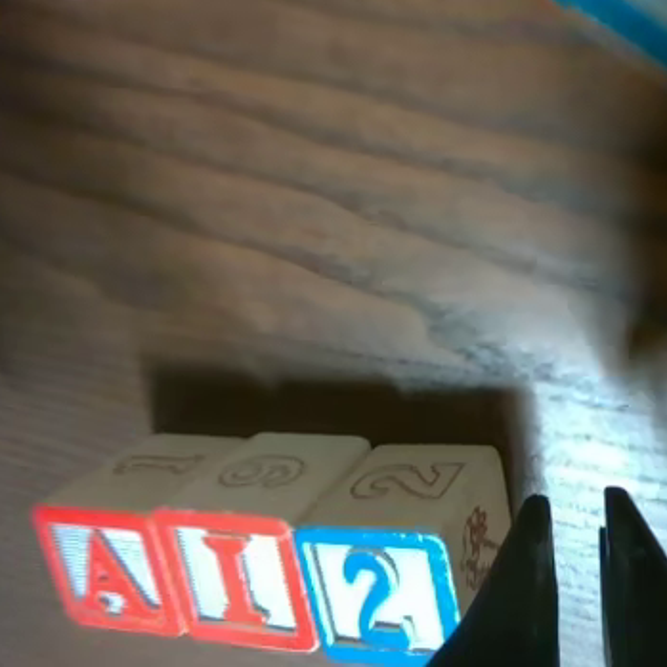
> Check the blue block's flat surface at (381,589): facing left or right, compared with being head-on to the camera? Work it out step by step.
Normal (right, down, forward): (-0.48, 0.28, -0.83)
Result: Left.
